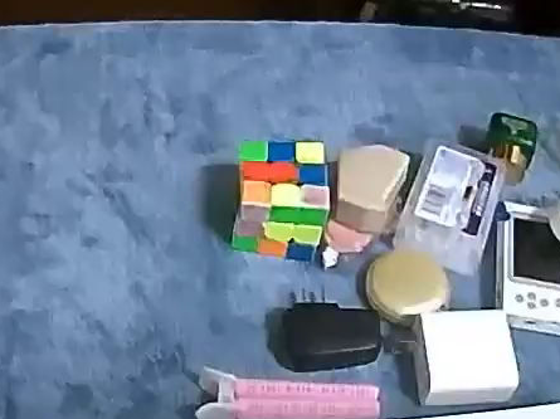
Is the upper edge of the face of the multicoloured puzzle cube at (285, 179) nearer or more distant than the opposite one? More distant.
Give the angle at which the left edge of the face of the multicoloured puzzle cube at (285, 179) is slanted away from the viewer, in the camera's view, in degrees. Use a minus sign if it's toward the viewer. -6
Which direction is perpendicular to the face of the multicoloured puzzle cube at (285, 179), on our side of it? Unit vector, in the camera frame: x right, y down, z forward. x=0.08, y=-0.62, z=-0.78
